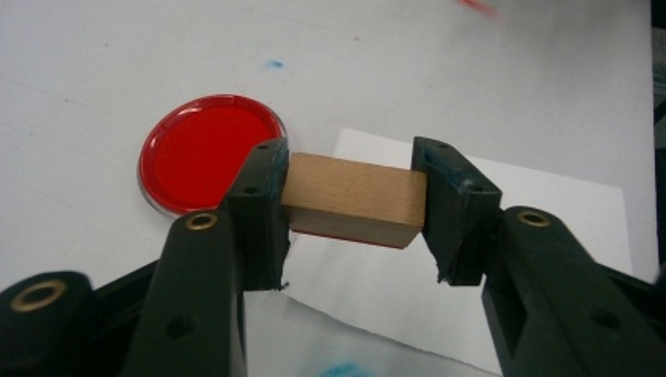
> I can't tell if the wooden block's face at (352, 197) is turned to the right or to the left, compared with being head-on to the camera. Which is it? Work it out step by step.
Normal (right, down, forward): (0.08, -0.41, -0.91)
Result: Right
